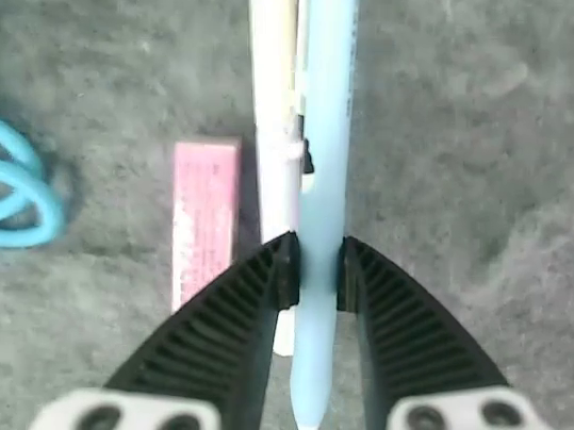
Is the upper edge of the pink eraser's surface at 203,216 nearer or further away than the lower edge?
nearer
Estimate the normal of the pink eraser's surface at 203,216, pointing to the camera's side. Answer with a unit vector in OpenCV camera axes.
(-0.06, 0.28, -0.96)
